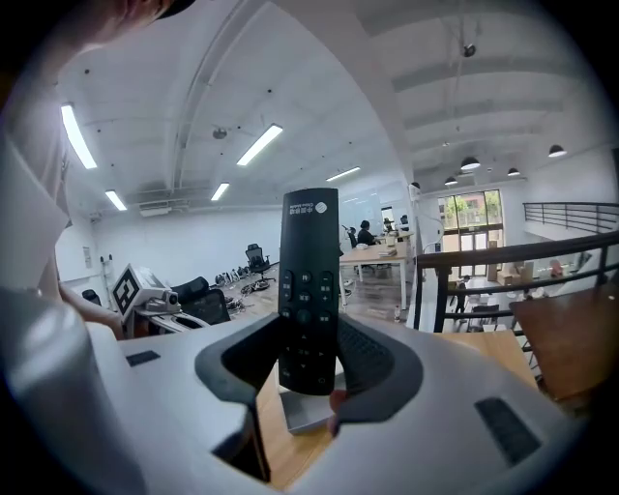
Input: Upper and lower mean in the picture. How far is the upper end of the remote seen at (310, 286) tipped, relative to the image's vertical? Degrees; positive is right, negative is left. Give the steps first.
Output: Ends: upper (310, 188); lower (309, 394)
Result: 0
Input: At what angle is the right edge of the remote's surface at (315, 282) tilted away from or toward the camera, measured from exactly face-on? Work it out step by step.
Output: Normal (right, down, forward): x=-0.12, y=-0.13, z=-0.98
Result: 4 deg toward the camera
